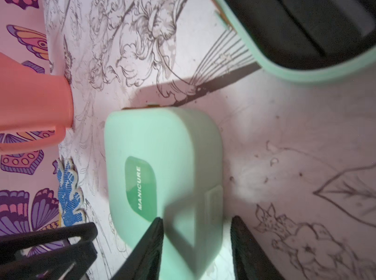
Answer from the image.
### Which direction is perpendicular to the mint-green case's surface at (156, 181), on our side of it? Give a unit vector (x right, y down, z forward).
(-0.66, 0.12, -0.74)

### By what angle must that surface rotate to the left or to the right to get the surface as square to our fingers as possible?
Turn it 39° right.

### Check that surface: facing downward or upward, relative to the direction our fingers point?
Up.

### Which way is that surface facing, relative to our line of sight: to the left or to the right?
Left.

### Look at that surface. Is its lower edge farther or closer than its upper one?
Farther.

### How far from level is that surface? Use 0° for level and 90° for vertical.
1°.

